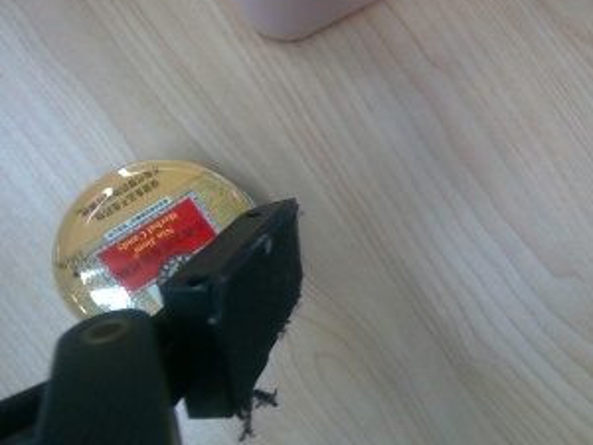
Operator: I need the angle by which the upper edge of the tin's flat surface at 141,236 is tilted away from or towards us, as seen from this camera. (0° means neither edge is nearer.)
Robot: away from us by 3 deg
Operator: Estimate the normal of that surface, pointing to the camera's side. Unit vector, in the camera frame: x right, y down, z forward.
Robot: (0.00, -0.08, -1.00)
